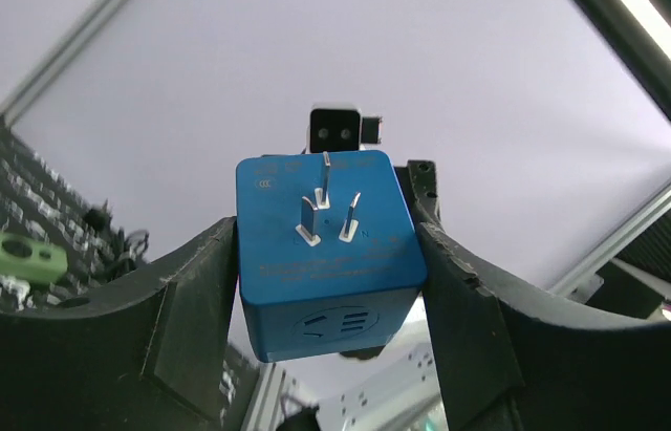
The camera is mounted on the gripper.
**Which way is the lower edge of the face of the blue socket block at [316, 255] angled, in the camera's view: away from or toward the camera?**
toward

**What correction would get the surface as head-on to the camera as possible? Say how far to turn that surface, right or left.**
turn it left by 3°

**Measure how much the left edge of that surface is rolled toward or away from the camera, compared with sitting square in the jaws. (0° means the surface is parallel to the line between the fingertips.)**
toward by 5°

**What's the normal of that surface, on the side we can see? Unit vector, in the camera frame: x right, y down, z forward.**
x=0.09, y=-0.56, z=-0.82

